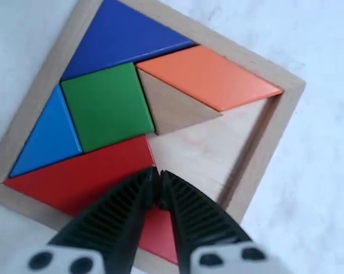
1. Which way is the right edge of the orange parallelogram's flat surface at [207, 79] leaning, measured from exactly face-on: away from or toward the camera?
Away from the camera
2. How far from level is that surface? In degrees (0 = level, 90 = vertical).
0°
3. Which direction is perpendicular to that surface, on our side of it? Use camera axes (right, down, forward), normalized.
x=0.13, y=-0.05, z=-0.99
